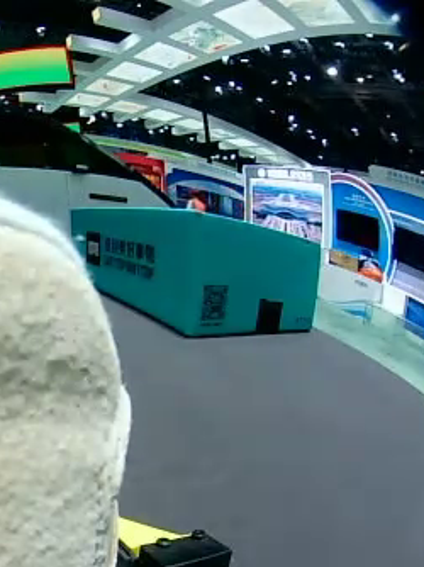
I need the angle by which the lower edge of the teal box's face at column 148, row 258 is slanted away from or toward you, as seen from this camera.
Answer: toward by 2 deg
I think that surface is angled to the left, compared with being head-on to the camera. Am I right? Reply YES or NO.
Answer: YES
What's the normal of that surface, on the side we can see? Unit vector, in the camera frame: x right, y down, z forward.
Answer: [-0.71, -0.02, -0.70]
